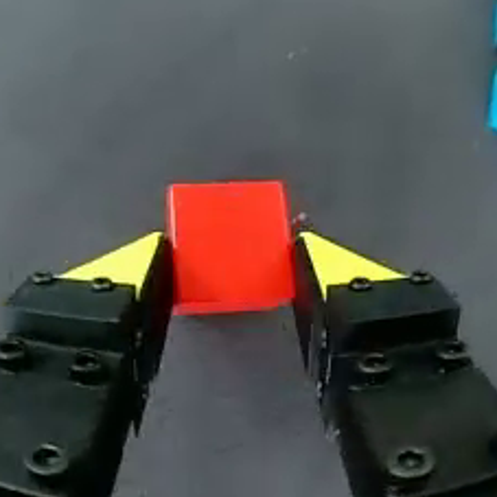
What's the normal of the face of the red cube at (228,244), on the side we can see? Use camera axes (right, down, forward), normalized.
x=0.11, y=-0.27, z=-0.96

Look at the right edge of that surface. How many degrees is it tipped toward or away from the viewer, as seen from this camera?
4 degrees away

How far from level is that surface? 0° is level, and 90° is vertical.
4 degrees

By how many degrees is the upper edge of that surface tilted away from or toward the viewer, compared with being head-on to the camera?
16 degrees away

